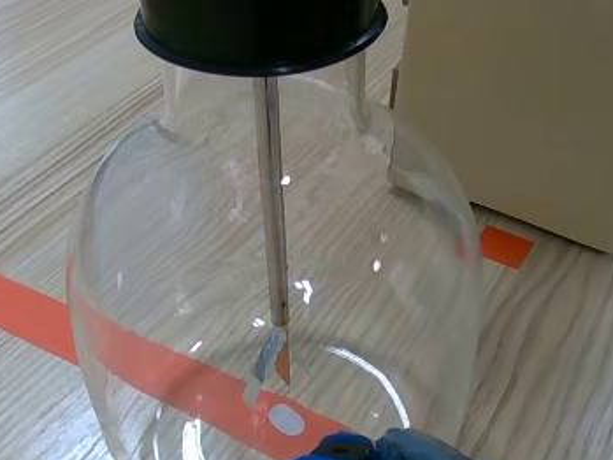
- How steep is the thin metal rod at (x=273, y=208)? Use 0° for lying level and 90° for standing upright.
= 72 degrees
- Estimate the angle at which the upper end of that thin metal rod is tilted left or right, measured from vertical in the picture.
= left by 4 degrees
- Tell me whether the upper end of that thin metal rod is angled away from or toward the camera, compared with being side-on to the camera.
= toward
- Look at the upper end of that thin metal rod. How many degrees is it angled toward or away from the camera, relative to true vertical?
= away by 18 degrees
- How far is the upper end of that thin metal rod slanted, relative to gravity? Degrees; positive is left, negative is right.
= 1
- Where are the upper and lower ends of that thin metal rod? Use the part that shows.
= (x=264, y=77) and (x=280, y=327)
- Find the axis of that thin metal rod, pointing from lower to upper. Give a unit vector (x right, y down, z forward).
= x=-0.03, y=-0.95, z=-0.31
